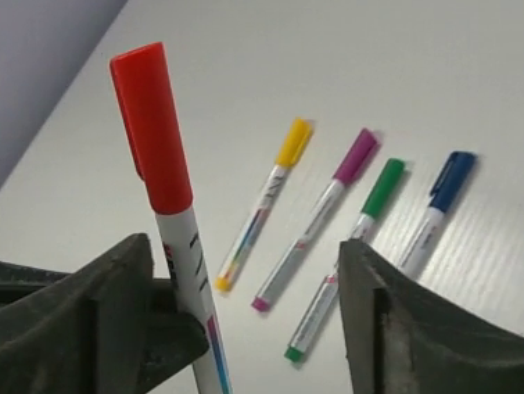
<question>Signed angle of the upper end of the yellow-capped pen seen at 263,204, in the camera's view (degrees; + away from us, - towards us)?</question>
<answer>9</answer>
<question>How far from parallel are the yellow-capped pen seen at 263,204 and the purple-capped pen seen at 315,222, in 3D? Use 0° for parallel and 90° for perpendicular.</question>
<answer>8 deg</answer>
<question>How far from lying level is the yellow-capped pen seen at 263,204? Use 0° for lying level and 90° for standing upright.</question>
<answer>2 deg</answer>
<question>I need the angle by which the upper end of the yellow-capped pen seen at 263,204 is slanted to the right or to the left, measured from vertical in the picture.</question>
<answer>To the right by 27 deg</answer>
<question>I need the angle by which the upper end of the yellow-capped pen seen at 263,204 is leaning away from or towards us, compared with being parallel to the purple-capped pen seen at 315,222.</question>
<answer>Away from us by 5 deg</answer>
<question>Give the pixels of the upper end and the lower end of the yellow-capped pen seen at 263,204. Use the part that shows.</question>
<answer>306,120 and 220,290</answer>
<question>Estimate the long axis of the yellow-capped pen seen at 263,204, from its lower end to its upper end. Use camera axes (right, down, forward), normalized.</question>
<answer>x=0.45, y=-0.88, z=0.17</answer>
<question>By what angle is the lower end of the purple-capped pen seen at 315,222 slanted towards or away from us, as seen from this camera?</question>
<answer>Towards us by 6 deg</answer>
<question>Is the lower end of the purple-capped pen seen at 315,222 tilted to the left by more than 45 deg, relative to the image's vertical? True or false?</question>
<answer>False</answer>
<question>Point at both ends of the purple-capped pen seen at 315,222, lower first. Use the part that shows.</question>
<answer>258,311 and 372,133</answer>
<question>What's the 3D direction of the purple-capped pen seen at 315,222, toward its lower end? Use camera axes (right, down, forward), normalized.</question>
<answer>x=-0.55, y=0.83, z=-0.09</answer>
